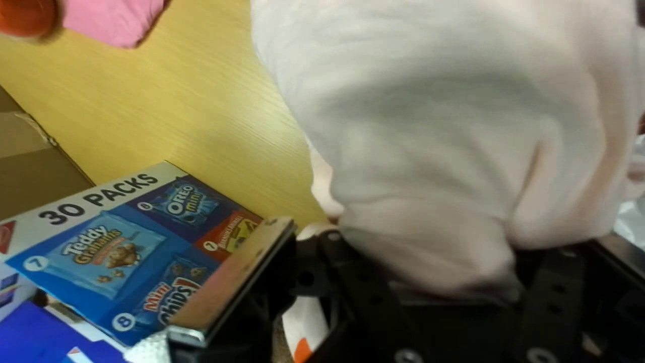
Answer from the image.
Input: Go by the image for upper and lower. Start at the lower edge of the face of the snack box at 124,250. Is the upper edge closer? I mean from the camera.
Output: nope
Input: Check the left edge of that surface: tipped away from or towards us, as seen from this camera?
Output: towards
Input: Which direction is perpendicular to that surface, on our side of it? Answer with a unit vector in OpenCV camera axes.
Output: (0.42, -0.82, -0.38)
